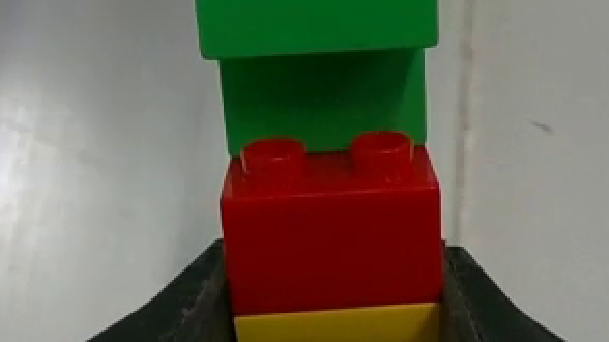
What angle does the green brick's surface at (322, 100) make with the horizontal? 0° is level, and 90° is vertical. 43 deg.
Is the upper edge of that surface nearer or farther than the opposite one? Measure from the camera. Nearer.
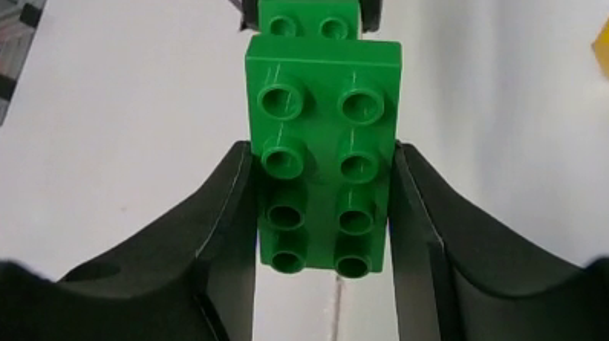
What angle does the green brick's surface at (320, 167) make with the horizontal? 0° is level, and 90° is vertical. 63 deg.
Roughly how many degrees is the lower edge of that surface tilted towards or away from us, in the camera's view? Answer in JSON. {"direction": "away", "degrees": 39}
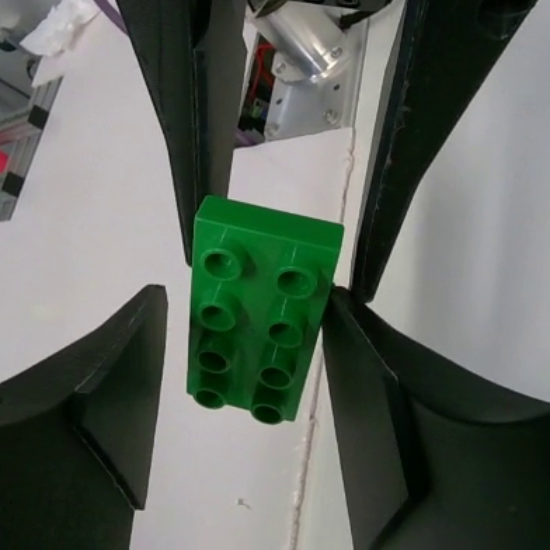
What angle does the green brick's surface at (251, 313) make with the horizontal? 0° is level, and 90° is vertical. 62 deg.
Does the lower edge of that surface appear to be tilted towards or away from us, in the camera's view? Away.
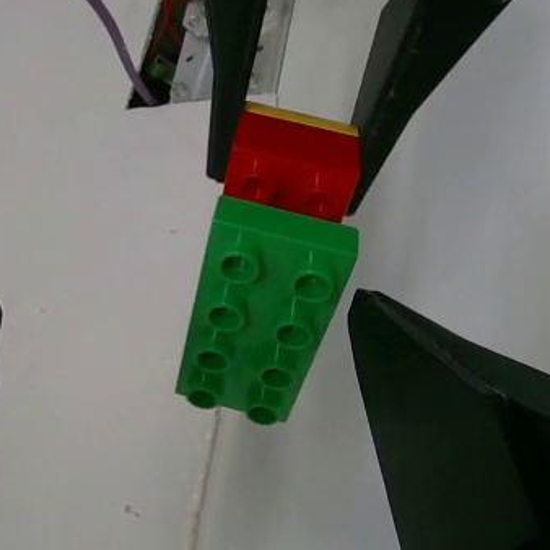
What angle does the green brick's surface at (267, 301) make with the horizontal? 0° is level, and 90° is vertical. 56 deg.
